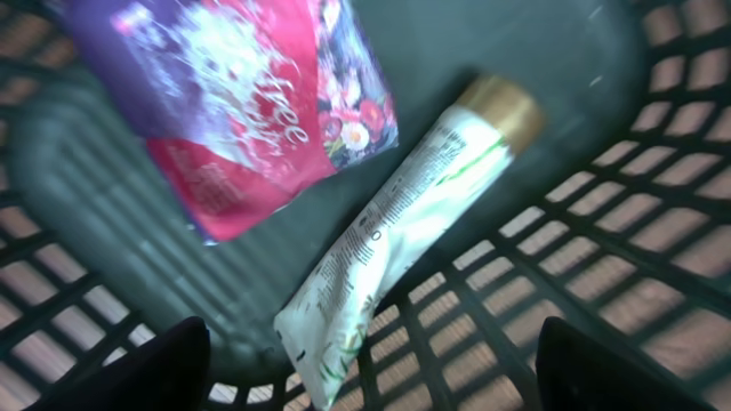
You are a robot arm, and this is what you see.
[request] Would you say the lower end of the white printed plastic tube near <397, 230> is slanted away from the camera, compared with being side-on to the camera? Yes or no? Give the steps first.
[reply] Ends: lower <276, 372>; upper <517, 87>
Axis, upper to lower (right, down, forward): (-0.62, 0.77, 0.17)
Result: yes
